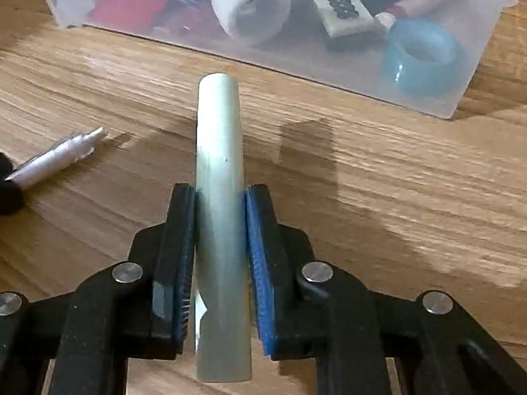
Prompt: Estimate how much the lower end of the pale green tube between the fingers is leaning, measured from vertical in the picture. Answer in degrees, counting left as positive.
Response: -2

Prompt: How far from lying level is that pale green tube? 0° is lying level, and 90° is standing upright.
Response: 5°

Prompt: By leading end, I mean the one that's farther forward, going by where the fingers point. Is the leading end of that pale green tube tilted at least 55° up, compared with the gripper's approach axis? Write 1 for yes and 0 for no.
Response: 0

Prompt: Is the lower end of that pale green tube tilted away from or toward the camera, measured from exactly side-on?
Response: toward

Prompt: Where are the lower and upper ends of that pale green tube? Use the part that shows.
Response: 226,383 and 214,73

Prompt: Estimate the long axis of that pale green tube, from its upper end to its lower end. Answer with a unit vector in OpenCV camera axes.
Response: x=0.09, y=0.92, z=-0.38

